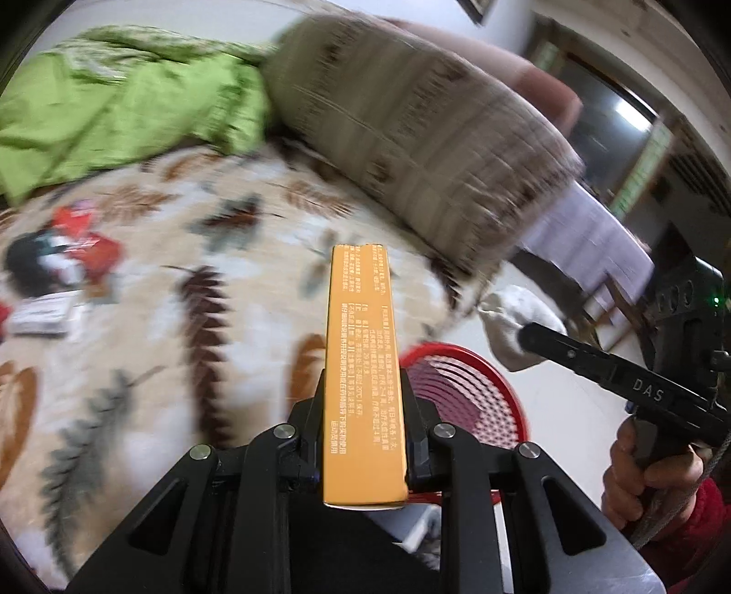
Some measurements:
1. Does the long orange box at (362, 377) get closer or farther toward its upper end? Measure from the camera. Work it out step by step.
Ends: upper (364, 244); lower (360, 508)
Axis, lower to upper (right, down, forward): x=0.01, y=-0.79, z=0.61
Result: Farther
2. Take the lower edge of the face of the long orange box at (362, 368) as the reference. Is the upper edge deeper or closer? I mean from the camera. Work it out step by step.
Normal (right, down, forward): x=0.02, y=-0.61, z=-0.79
Result: Deeper
